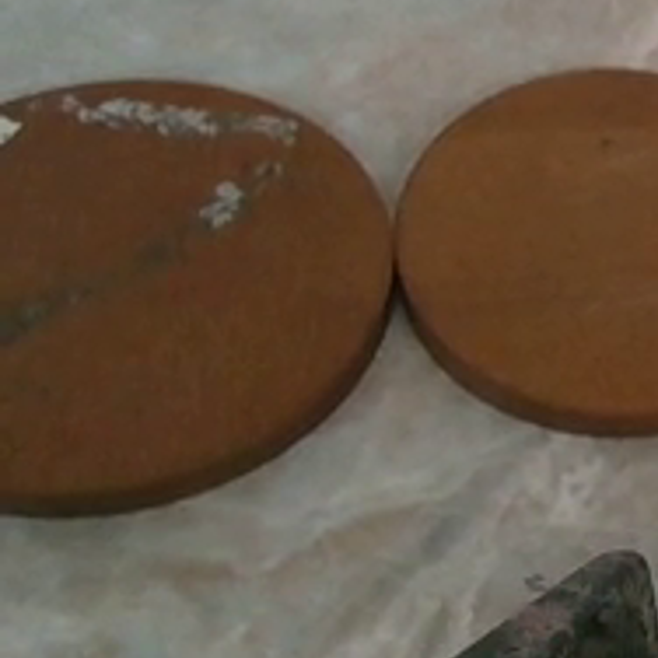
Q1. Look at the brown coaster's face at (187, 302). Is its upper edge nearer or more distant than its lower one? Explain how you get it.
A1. Normal (right, down, forward): [-0.09, -0.50, -0.86]
Result: More distant.

